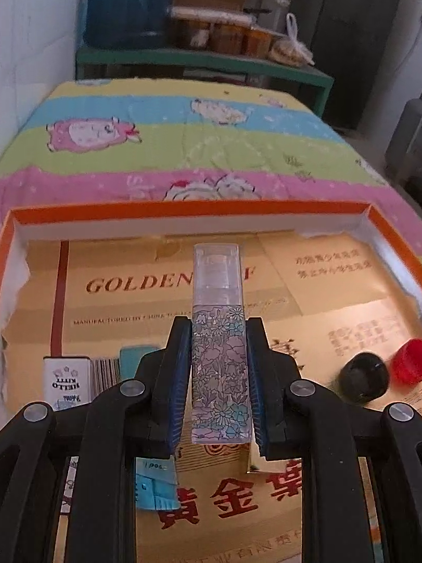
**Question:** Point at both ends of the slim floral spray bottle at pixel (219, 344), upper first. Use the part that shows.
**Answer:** (216, 243) and (222, 445)

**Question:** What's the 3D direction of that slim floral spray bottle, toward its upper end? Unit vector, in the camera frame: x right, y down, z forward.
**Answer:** x=-0.02, y=-0.88, z=0.47

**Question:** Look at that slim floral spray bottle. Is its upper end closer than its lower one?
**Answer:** no

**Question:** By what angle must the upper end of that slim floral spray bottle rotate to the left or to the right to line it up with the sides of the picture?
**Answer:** turn it 2 degrees right

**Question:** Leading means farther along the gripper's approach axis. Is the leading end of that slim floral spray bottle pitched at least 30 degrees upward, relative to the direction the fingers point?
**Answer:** yes

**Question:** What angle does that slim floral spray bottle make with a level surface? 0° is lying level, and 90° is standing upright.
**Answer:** 13 degrees

